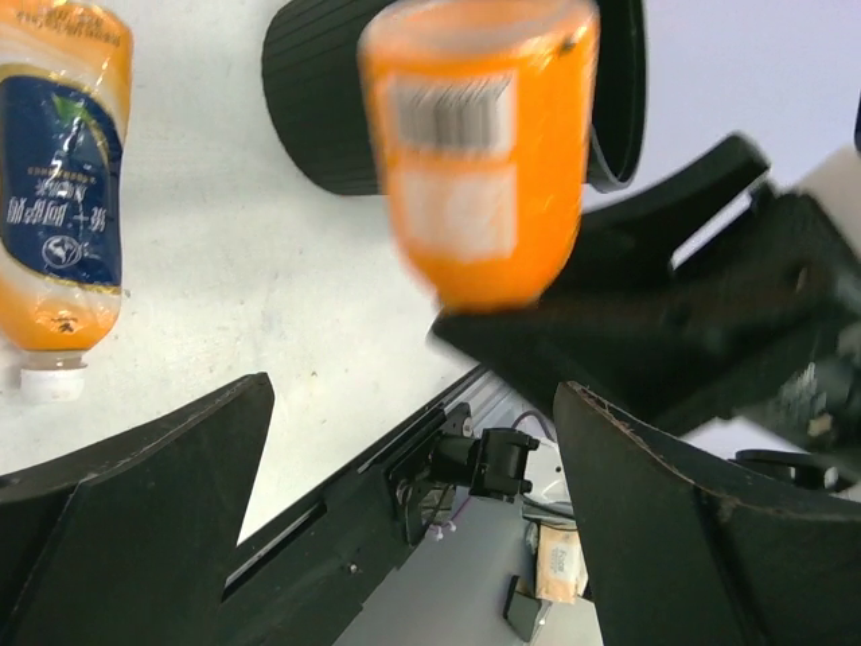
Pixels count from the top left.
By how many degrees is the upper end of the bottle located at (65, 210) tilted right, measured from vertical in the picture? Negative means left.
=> 3
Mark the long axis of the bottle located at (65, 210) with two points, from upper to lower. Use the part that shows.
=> (76, 0) and (54, 400)
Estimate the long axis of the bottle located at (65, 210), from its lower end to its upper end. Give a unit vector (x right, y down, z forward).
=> (0.09, -1.00, -0.03)
